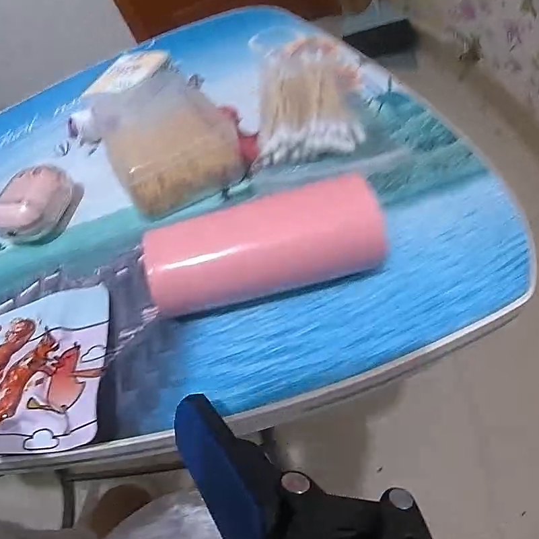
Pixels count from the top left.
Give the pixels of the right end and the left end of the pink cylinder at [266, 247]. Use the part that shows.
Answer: [382, 211] and [147, 282]
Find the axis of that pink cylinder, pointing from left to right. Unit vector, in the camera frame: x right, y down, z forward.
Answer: (0.96, -0.27, 0.05)
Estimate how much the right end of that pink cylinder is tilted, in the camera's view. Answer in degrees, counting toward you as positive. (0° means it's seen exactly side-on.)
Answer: -4
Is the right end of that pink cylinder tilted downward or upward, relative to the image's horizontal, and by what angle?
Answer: Up by 17°
